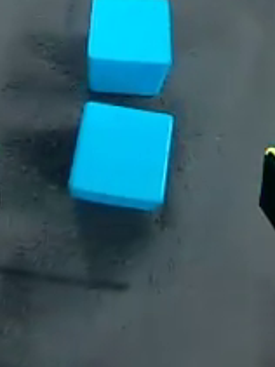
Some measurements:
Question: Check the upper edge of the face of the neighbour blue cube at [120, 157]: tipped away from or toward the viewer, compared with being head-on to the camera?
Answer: Away

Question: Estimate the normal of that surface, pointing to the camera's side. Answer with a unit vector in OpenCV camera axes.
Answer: (0.11, -0.14, -0.98)

